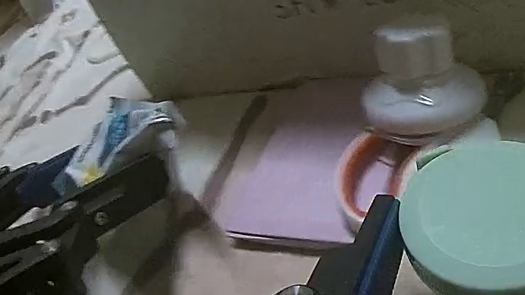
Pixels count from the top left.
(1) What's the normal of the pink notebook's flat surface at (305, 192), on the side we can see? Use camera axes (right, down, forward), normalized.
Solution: x=-0.49, y=-0.66, z=-0.57
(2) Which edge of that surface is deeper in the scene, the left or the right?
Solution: left
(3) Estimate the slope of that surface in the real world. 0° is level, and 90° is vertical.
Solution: 1 deg
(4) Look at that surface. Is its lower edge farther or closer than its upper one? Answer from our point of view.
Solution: closer
